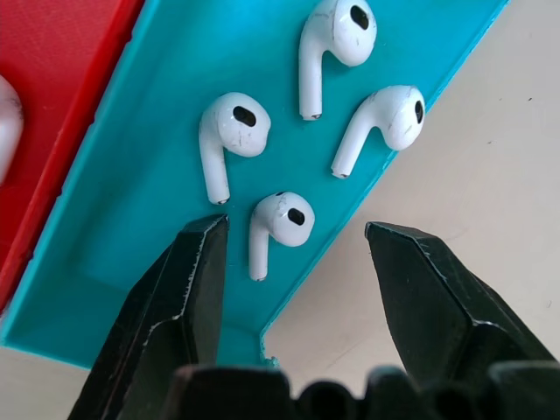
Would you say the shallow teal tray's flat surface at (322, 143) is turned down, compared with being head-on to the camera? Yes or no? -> Yes
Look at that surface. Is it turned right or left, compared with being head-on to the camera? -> Right
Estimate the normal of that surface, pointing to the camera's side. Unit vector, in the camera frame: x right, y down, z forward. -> x=0.19, y=0.38, z=-0.91
